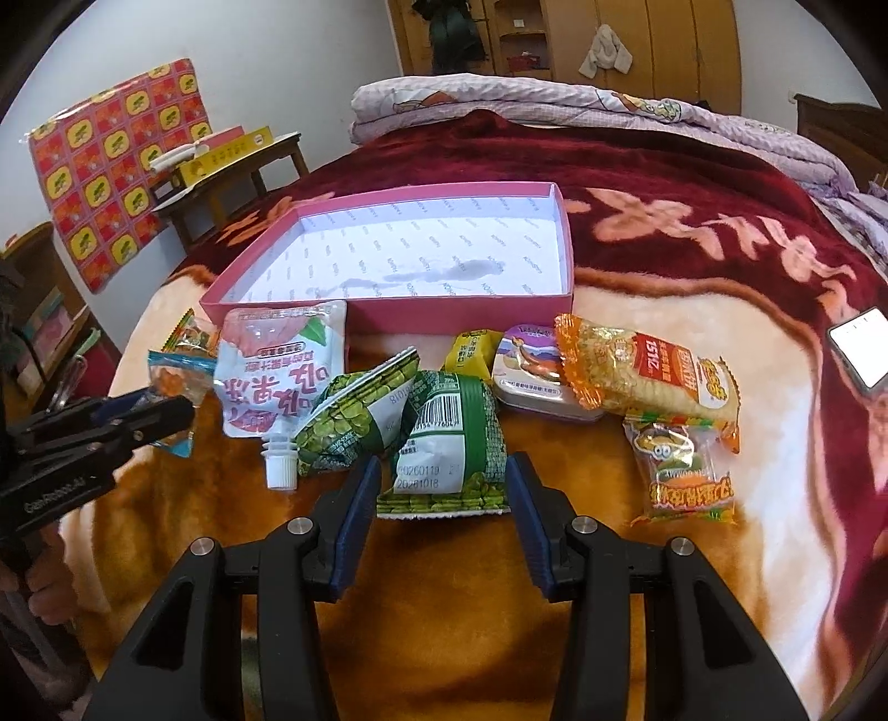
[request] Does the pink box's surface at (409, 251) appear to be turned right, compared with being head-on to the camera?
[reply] no
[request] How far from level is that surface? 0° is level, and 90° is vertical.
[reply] 1°
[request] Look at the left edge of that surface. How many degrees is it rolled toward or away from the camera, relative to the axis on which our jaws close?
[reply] 9° away from the camera
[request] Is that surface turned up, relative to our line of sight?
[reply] yes
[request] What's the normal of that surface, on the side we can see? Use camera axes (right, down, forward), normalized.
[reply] (-0.15, -0.66, -0.74)
